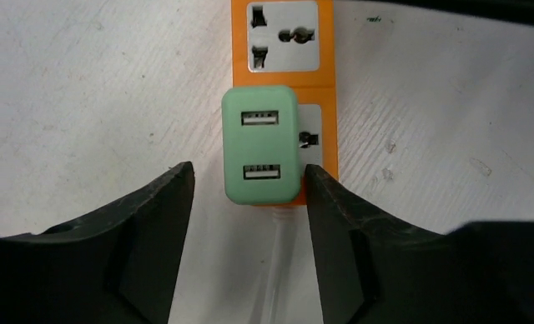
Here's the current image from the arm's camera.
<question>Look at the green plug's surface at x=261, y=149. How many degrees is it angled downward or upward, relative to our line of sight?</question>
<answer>downward by 2°</answer>
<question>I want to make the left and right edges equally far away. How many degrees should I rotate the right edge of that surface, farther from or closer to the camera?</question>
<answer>0°</answer>
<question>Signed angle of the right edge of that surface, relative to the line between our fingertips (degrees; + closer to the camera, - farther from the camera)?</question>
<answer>-1</answer>
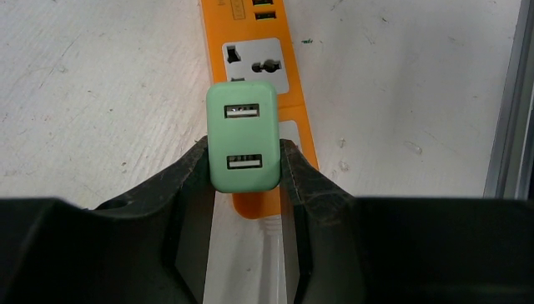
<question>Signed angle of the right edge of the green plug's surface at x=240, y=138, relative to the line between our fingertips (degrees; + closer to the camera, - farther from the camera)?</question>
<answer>-5</answer>
